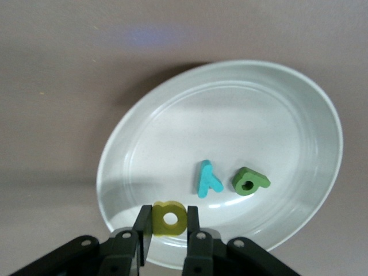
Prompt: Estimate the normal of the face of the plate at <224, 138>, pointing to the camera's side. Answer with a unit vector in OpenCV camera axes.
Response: (0.14, 0.42, -0.90)

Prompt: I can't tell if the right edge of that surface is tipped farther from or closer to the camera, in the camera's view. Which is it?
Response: Farther.

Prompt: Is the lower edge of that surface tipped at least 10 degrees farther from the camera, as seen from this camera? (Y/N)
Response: Y

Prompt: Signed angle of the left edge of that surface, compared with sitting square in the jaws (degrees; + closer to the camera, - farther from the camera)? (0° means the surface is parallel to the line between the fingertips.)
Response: 8

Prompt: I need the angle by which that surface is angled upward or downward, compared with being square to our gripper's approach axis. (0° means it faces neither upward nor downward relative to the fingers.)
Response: Down by 19 degrees.

